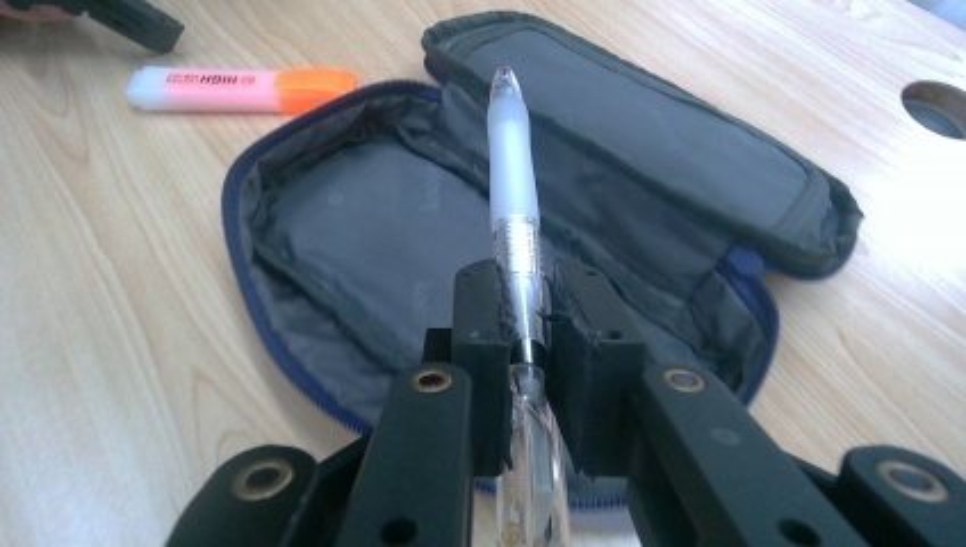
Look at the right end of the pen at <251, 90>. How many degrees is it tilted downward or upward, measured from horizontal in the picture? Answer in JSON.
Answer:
{"direction": "none", "degrees": 0}
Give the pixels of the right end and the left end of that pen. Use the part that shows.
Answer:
<357, 90> and <126, 90>
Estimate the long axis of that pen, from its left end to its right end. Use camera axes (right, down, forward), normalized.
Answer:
x=1.00, y=0.00, z=0.00
